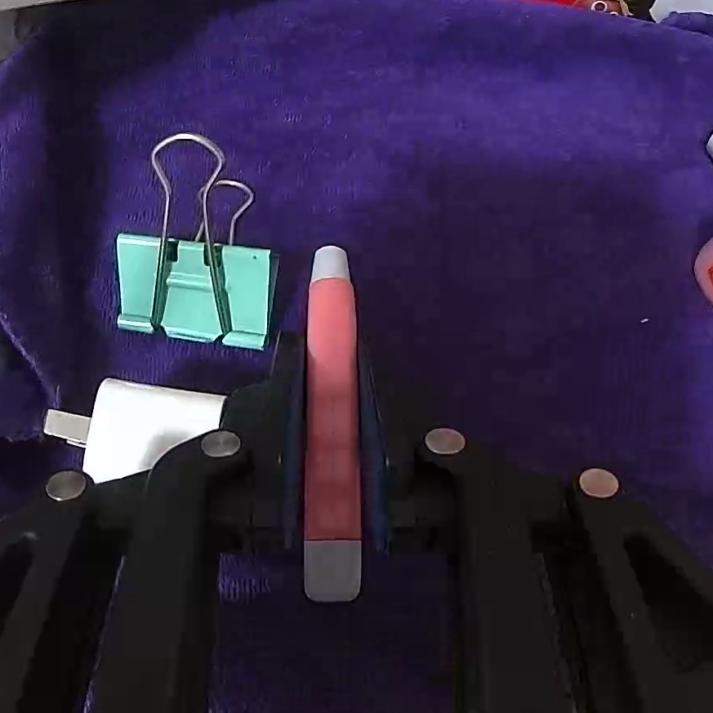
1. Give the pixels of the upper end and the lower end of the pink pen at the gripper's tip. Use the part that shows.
x=331, y=246 and x=335, y=601
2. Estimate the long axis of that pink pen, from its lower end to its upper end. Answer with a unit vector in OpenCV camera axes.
[-0.03, -0.93, 0.37]
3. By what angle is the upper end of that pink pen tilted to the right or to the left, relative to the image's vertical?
1 degree left
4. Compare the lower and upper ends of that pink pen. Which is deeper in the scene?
upper
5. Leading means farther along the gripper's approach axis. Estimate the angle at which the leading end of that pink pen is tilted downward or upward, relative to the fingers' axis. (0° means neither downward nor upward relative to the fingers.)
37 degrees up
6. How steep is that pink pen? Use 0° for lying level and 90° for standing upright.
5 degrees
